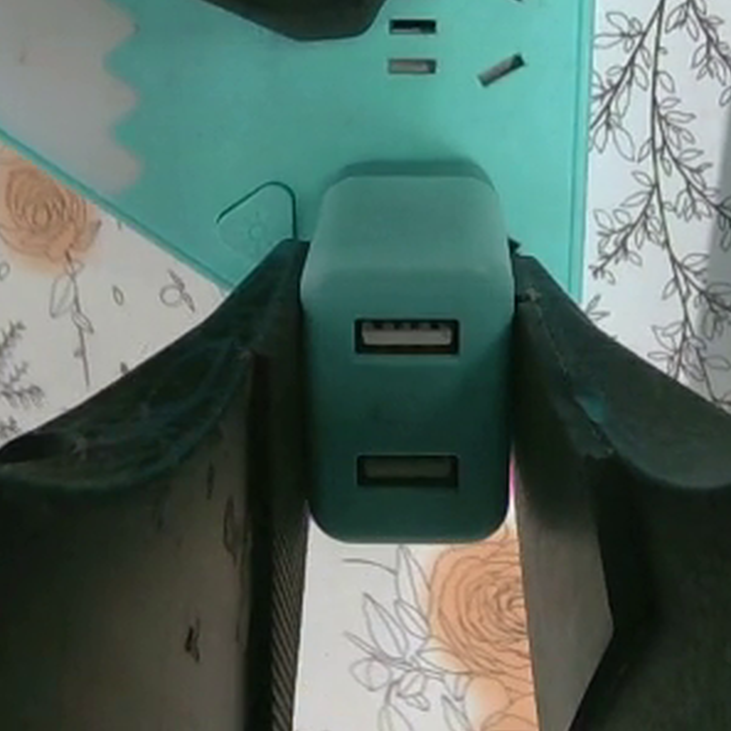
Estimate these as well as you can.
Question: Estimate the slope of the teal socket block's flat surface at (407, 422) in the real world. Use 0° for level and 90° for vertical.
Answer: 11°

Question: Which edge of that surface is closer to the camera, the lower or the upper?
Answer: the upper edge

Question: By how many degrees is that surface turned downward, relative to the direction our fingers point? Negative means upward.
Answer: -37

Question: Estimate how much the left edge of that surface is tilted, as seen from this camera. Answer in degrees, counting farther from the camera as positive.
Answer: 2

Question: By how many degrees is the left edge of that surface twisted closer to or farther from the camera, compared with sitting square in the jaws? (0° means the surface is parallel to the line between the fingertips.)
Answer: 1° farther from the camera

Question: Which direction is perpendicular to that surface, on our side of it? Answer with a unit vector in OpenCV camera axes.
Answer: [-0.07, 0.43, -0.90]

